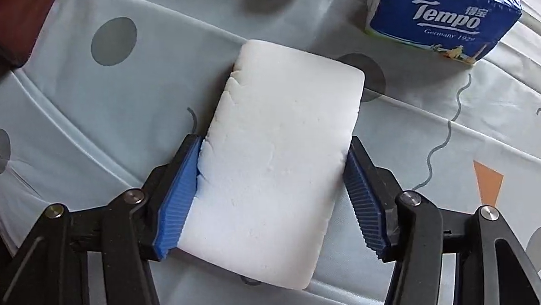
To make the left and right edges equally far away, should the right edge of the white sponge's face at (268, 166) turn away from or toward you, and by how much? Turn it away from me by 2 degrees.
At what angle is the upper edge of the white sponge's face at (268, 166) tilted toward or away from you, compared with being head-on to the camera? Away by 5 degrees.
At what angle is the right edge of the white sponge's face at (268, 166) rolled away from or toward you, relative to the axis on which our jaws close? Toward by 2 degrees.
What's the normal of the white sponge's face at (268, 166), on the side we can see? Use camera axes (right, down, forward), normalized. [-0.03, -0.14, -0.99]
